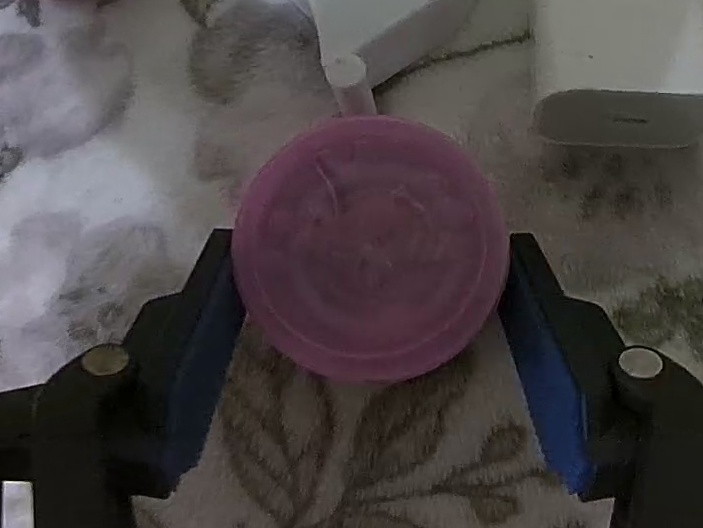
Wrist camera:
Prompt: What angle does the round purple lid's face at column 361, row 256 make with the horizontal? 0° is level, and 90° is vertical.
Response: 4 deg.

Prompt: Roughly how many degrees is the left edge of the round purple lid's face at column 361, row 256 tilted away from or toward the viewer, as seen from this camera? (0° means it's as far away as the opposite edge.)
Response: 5 deg away.

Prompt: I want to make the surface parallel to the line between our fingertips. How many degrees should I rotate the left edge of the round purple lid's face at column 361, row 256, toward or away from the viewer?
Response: Turn it 5 deg toward the viewer.

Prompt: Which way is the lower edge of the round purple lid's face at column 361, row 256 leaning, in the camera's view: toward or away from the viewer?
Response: Toward.

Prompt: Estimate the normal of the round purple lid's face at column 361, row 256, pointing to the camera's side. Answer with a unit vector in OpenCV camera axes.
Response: (-0.10, -0.13, -0.99)

